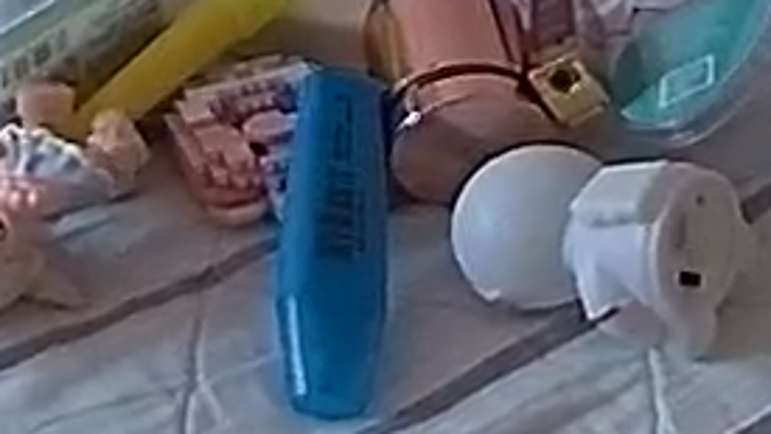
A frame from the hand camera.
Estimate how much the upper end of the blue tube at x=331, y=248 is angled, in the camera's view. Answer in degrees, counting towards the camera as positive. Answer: -28
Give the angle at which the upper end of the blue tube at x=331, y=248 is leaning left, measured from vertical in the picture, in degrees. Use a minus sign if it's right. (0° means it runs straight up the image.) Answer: -2
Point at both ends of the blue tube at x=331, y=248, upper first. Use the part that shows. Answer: x=338, y=70 and x=324, y=424
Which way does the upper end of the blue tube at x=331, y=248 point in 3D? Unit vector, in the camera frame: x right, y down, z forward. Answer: x=0.03, y=-0.88, z=0.48
